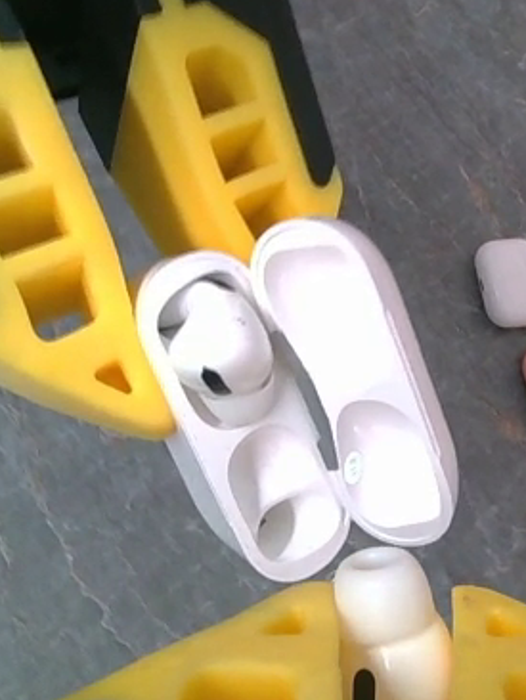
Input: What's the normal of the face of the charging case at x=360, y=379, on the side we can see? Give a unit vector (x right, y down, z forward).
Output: [-0.48, 0.40, -0.78]
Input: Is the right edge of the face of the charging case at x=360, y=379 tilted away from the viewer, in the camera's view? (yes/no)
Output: No
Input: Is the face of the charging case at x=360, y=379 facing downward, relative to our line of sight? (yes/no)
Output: Yes
